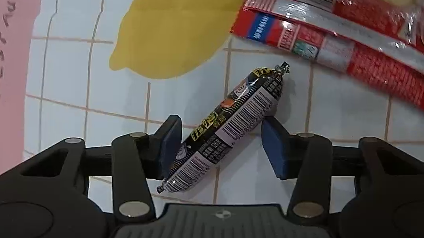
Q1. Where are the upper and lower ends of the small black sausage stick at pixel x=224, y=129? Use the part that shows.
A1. x=285, y=62 and x=161, y=194

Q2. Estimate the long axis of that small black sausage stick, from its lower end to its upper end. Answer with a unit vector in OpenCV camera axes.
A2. x=0.67, y=-0.73, z=-0.18

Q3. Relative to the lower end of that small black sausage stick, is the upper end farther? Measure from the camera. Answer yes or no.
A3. no

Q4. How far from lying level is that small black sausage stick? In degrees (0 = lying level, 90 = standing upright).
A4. 1°

